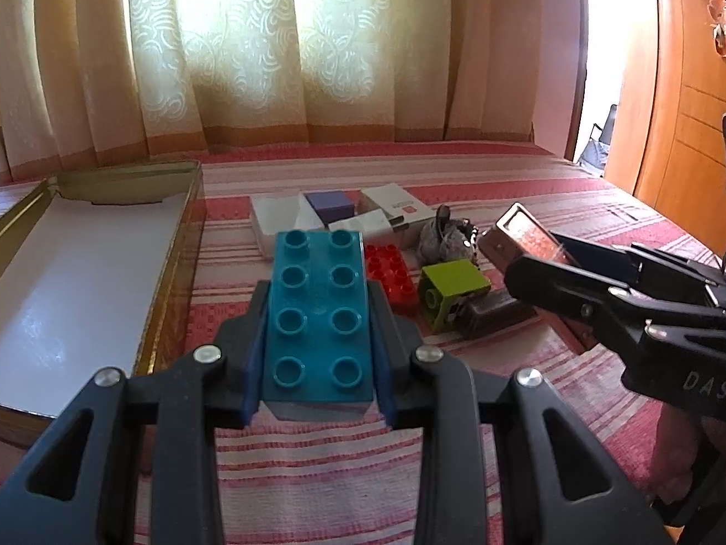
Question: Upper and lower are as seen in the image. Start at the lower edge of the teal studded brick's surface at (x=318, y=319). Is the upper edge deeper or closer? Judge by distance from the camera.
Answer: Deeper.

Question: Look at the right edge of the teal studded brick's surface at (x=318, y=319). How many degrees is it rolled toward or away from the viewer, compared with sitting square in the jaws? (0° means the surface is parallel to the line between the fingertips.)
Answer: Toward the viewer by 1 degree.

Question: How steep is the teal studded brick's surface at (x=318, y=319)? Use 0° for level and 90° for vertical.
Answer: 19 degrees.

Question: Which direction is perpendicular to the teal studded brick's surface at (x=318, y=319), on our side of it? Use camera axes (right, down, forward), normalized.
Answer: (0.09, -0.54, -0.83)

